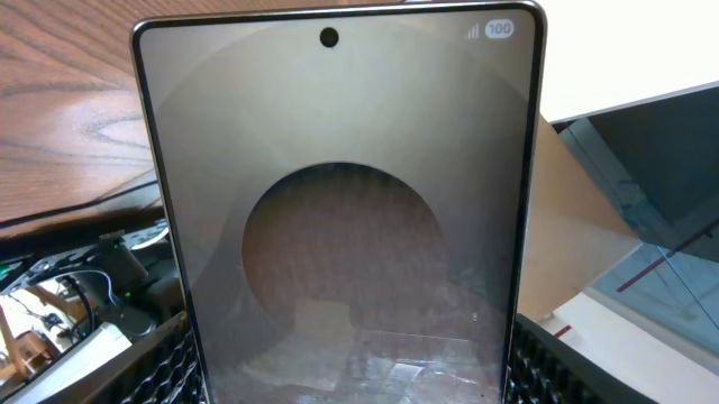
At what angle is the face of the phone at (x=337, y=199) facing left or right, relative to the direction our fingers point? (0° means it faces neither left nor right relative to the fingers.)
left by 2°
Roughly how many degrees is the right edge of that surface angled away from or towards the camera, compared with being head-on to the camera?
towards by 5°
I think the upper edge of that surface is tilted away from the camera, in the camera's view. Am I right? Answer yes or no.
no
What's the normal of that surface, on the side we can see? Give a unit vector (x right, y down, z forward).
x=-0.03, y=0.30, z=-0.95
